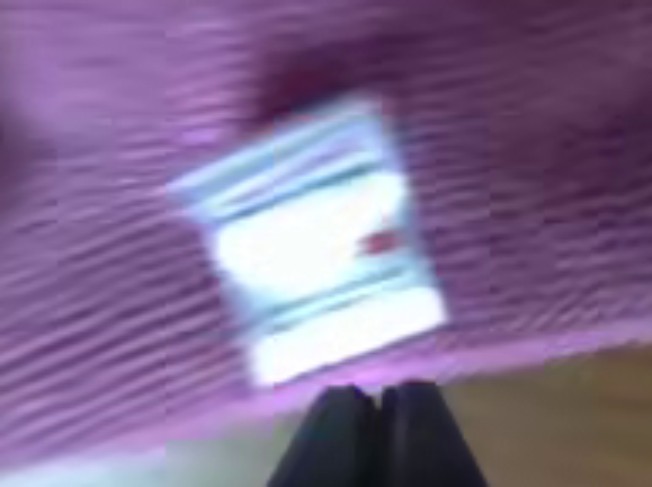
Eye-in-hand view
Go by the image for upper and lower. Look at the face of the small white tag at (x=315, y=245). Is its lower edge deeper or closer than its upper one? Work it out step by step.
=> Normal (right, down, forward): x=-0.09, y=0.35, z=-0.93
Result: Deeper
